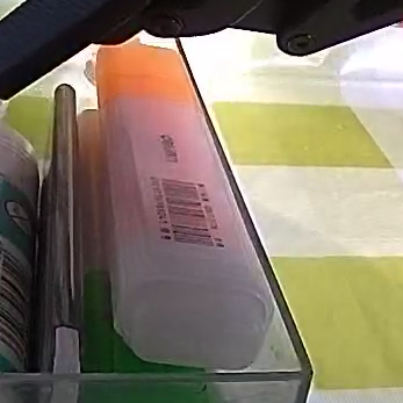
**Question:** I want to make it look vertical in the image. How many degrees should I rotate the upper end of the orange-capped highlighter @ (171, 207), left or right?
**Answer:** Turn it right by 13 degrees

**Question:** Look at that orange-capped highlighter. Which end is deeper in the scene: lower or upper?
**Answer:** The upper end

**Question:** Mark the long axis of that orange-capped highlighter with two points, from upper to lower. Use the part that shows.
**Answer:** (131, 40) and (209, 376)

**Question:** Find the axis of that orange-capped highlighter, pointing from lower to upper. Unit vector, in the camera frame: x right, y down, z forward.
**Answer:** [-0.15, -0.49, 0.86]

